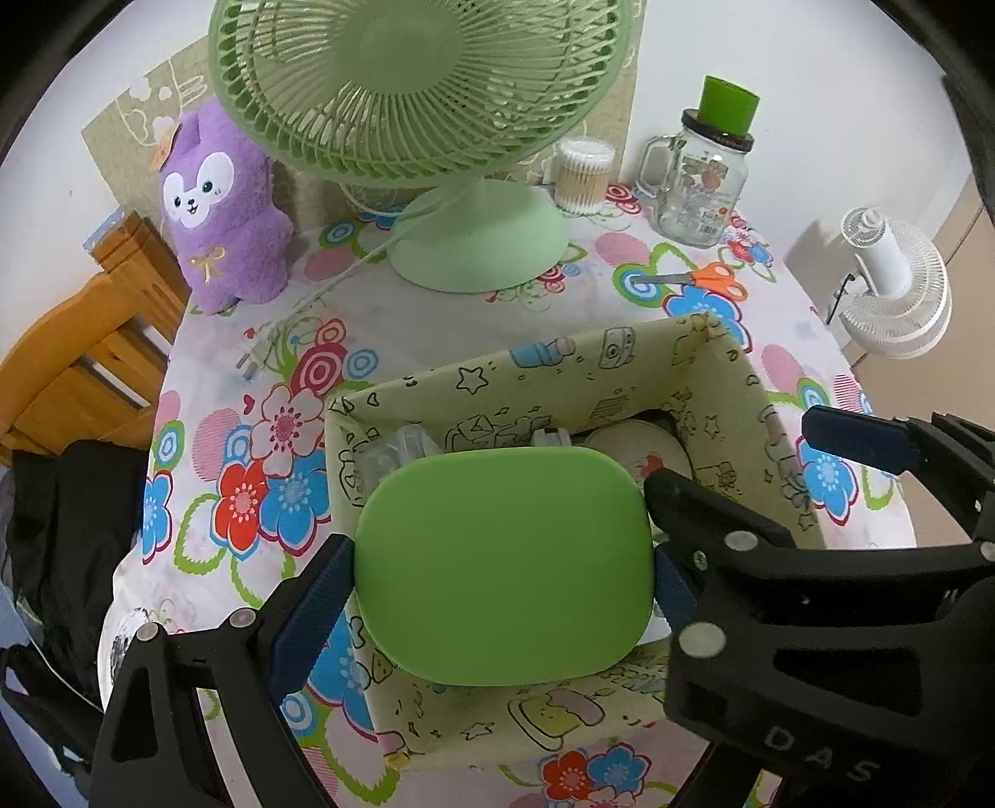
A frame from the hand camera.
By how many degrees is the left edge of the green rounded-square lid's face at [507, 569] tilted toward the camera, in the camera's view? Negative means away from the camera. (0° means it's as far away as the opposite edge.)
-1
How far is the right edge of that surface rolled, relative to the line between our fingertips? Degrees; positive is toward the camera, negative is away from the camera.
2
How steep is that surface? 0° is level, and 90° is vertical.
8 degrees
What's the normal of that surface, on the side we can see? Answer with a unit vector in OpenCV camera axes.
[-0.04, -0.34, -0.94]
